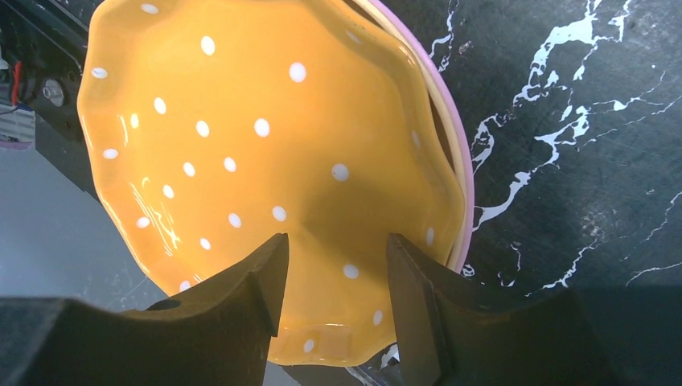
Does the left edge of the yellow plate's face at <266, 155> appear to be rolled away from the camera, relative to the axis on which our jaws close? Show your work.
Normal (right, down, forward): [-0.37, 0.37, -0.85]
Line between the fingertips: [1.00, -0.01, 0.01]
Result: yes
